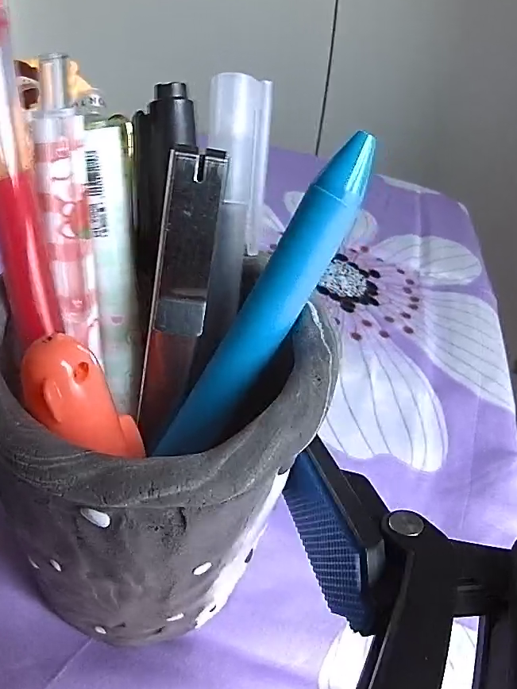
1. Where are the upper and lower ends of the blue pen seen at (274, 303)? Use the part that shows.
(366, 133) and (170, 468)
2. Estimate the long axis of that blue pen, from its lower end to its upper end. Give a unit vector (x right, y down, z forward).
x=0.50, y=-0.81, z=-0.31
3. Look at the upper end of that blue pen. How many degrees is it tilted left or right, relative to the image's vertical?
Right by 30 degrees.
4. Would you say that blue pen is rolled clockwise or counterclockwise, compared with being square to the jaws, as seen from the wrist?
Clockwise.
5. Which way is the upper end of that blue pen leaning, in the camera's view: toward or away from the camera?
Toward.
